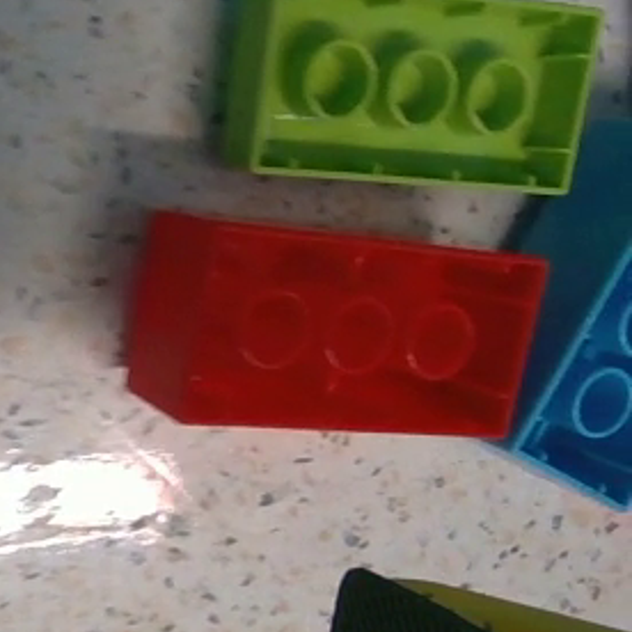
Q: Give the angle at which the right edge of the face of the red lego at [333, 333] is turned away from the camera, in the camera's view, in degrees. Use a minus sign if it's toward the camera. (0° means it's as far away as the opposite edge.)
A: 40
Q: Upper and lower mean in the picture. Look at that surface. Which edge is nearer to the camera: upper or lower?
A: Upper.
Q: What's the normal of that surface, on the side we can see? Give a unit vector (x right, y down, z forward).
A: [0.62, 0.24, -0.75]
